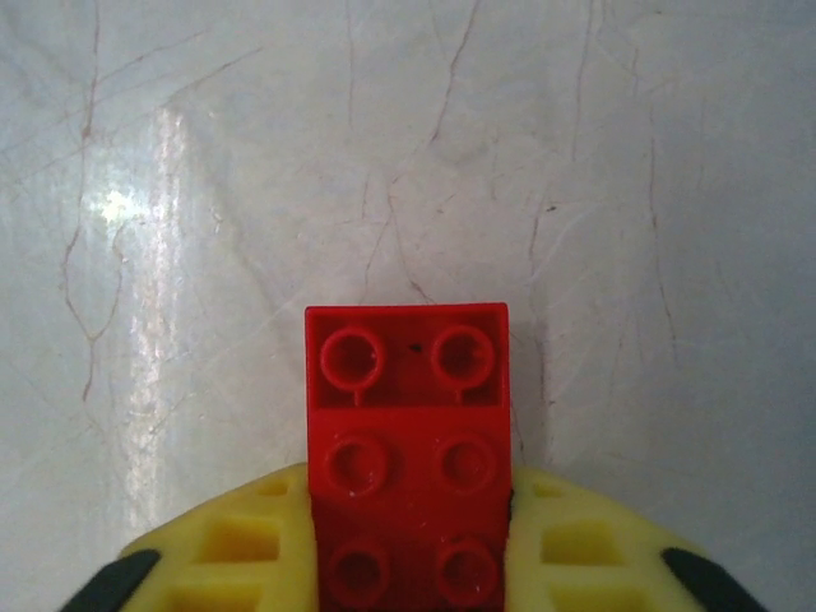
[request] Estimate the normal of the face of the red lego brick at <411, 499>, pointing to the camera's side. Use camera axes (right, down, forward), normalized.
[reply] x=0.00, y=-0.01, z=-1.00
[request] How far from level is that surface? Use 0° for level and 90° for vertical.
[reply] 1°
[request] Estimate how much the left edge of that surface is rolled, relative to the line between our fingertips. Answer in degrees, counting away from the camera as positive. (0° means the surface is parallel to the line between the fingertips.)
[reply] 0
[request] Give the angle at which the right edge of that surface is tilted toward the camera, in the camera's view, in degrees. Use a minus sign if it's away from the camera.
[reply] -1
